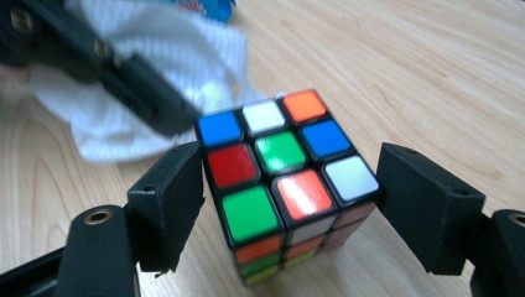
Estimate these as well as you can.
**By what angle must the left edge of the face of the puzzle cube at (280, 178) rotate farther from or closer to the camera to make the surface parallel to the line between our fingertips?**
Turn it 3 degrees farther from the camera.

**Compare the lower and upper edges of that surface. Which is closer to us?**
The lower edge.

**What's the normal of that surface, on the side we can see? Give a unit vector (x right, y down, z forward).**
(0.06, -0.55, -0.83)

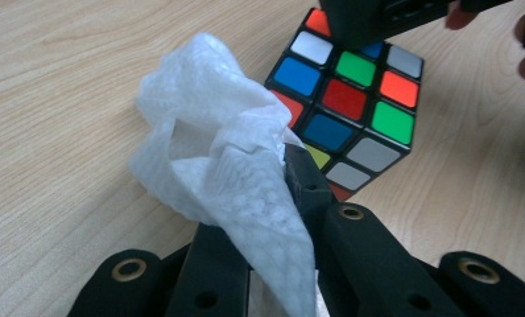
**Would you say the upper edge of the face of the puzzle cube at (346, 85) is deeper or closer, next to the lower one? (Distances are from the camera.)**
Deeper.

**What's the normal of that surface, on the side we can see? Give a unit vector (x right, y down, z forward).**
(0.25, -0.45, -0.86)

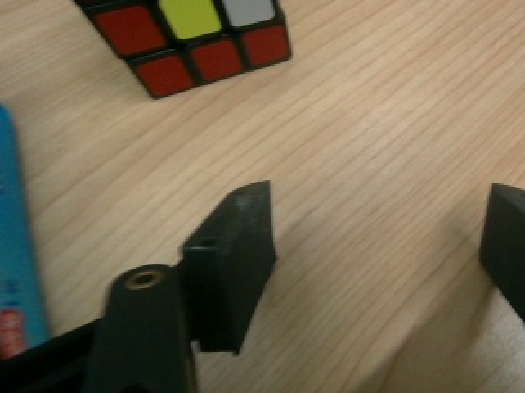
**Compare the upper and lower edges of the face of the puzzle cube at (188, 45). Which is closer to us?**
The upper edge.

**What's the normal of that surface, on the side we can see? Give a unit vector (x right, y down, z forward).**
(0.25, 0.81, -0.53)

